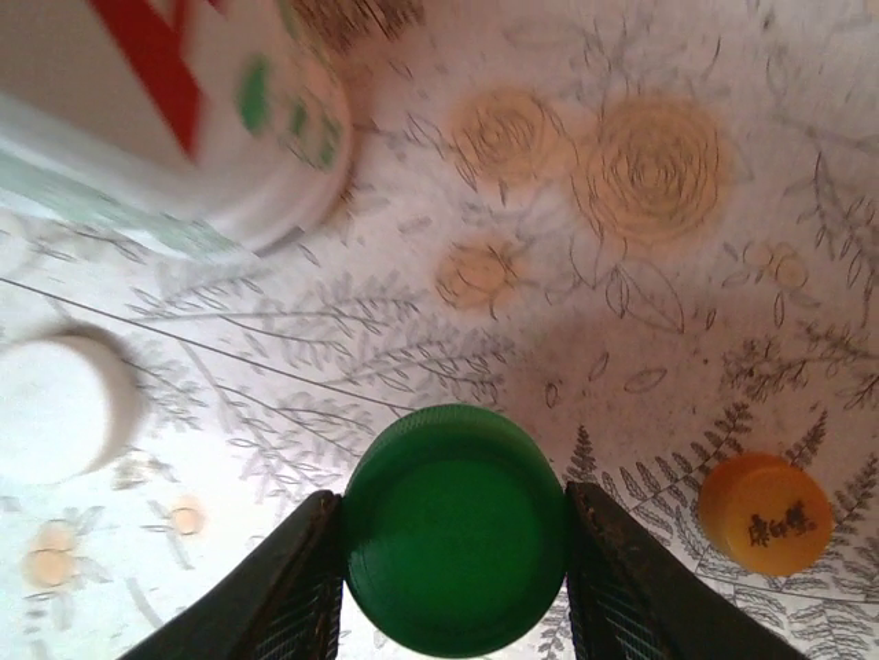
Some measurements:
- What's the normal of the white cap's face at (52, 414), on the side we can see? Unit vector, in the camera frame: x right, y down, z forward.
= (0.02, 0.00, -1.00)
